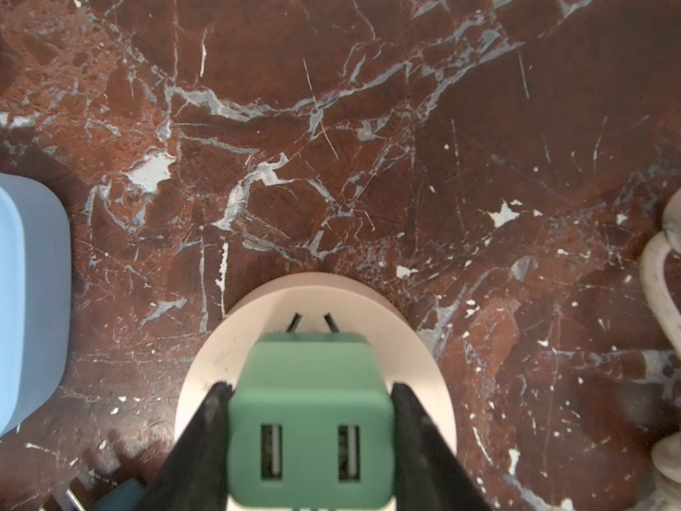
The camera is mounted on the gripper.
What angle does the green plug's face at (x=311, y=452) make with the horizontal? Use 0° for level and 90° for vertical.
1°
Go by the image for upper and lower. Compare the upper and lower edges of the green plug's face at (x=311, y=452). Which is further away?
lower
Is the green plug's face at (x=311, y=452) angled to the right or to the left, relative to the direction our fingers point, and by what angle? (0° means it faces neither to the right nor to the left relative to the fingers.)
left by 2°
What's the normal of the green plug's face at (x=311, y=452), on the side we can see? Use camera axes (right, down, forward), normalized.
(0.08, 0.11, -0.99)
